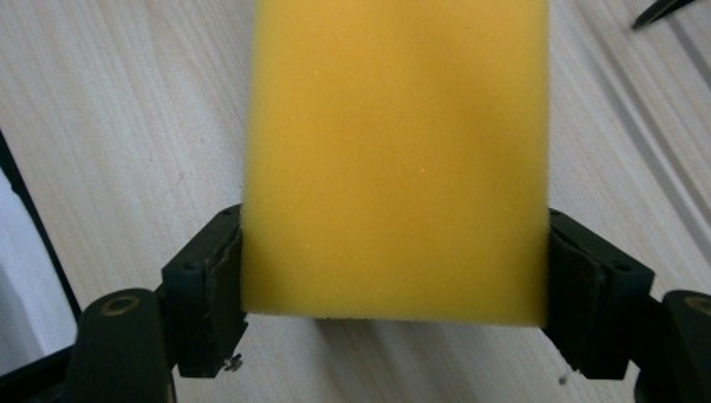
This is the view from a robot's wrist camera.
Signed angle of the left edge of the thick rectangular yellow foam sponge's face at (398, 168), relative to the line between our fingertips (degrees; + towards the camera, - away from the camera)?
-3
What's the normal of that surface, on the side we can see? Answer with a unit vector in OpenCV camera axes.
[-0.04, -0.03, -1.00]
